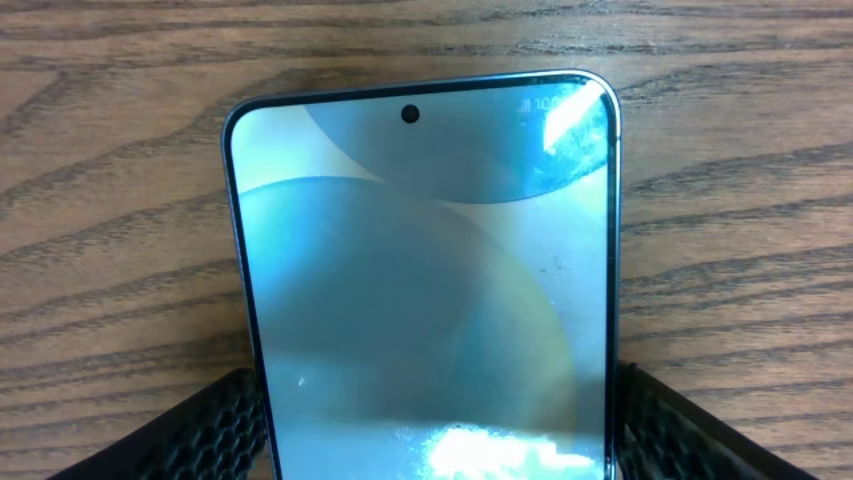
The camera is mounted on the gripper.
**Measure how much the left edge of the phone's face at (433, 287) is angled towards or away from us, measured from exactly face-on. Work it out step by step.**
Normal (right, down, forward): (-0.05, 0.17, -0.98)
Result: away by 2°

